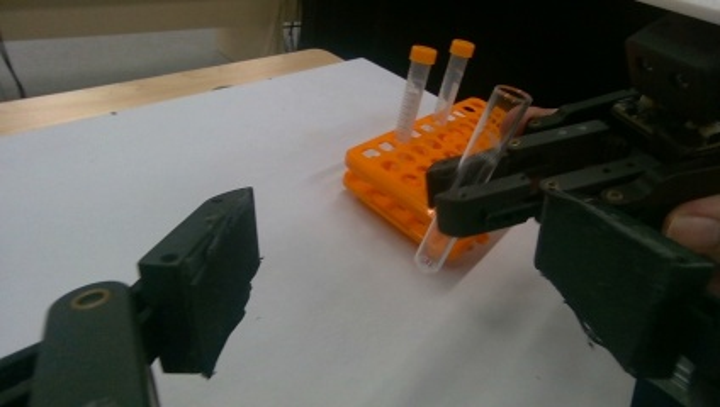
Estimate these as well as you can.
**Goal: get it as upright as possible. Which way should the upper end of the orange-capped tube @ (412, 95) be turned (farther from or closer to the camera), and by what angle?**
turn it closer to the camera by 10 deg

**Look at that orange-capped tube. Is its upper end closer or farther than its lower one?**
closer

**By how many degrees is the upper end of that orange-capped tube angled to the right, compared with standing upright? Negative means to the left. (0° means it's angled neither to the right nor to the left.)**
-2

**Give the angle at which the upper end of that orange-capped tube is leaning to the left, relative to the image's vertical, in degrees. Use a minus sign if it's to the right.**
-15

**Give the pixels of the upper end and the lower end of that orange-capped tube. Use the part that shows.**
(425, 46) and (400, 141)

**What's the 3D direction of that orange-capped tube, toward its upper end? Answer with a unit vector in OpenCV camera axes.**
[0.19, -0.84, -0.50]

